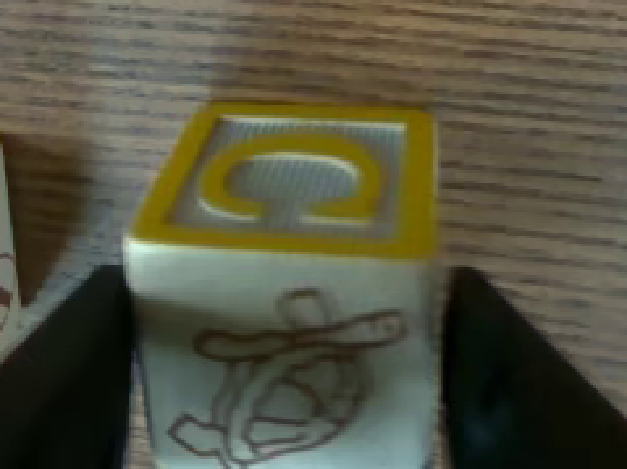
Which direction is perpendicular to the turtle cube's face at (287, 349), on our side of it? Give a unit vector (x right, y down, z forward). x=-0.04, y=0.57, z=-0.82
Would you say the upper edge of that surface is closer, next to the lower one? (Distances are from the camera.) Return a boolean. True
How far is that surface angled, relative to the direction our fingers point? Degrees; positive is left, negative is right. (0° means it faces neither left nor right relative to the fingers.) 3
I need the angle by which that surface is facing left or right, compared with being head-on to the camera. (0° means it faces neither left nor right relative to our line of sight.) 5° left.
